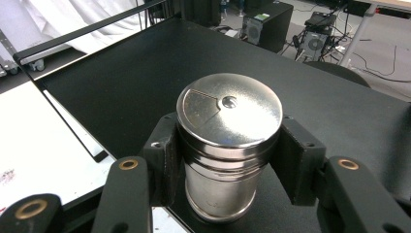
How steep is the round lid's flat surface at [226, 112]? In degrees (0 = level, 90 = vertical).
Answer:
2°
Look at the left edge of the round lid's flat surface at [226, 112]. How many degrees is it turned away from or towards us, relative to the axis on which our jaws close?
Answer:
0°
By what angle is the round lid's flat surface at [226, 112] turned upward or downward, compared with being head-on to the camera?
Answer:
43° upward
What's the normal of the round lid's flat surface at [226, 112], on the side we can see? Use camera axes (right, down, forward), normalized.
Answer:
(0.00, -0.67, -0.74)
